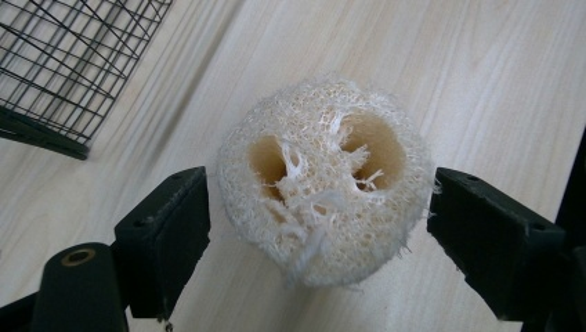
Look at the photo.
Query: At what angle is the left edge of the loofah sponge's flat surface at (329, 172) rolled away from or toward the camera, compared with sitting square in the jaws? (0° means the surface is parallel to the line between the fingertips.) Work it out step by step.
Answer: Normal (right, down, forward): x=0.01, y=-0.29, z=-0.96
Line between the fingertips: x=1.00, y=0.00, z=0.00
Result: 0 degrees.
